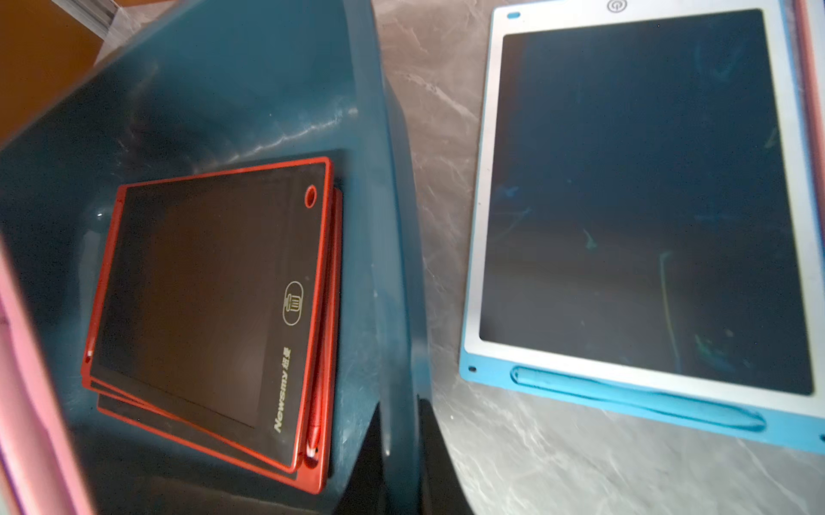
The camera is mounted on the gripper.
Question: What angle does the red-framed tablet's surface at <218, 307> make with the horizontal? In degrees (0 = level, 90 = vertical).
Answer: 7 degrees.

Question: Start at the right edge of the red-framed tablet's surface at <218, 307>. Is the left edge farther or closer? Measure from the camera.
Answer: Farther.

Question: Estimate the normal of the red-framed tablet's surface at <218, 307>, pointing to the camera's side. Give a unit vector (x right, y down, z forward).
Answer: [-0.33, -0.15, -0.93]

